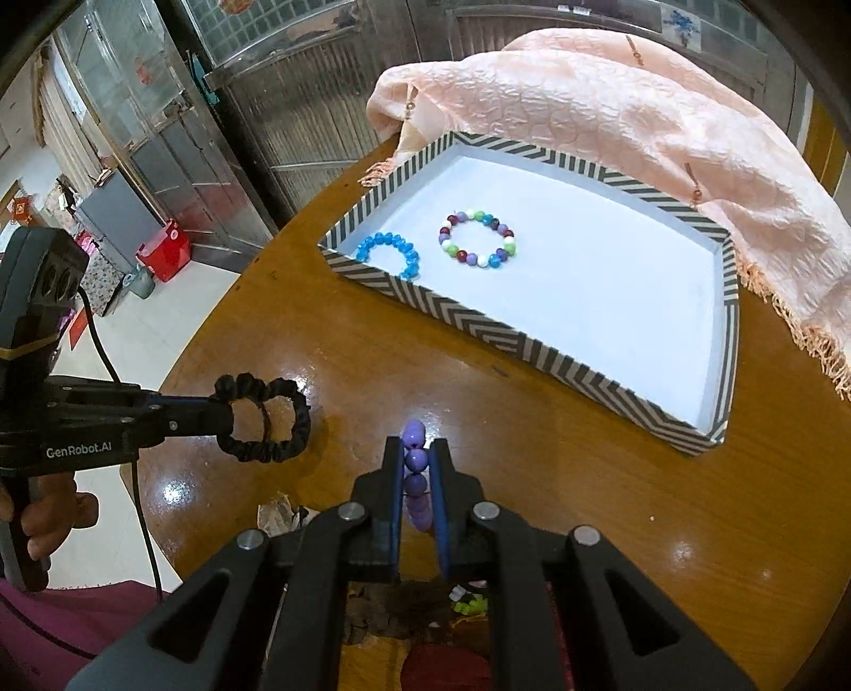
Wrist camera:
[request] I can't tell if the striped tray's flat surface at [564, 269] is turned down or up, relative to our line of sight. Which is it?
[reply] Up.
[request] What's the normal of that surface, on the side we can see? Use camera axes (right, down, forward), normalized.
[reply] x=-0.17, y=-0.48, z=-0.86
